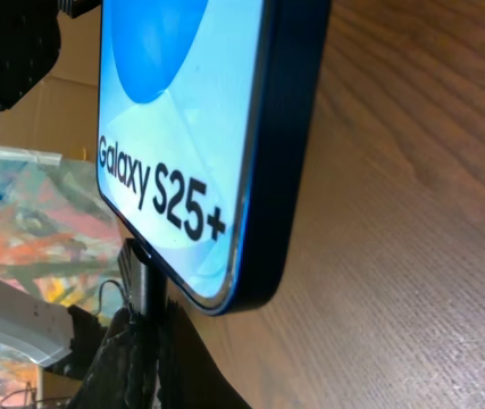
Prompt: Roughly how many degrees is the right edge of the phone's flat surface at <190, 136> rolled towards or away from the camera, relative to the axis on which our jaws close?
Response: Towards by 70 degrees.

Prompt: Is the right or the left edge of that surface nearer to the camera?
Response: Right.

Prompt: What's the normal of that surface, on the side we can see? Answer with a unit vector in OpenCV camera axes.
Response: [-0.81, 0.02, -0.58]

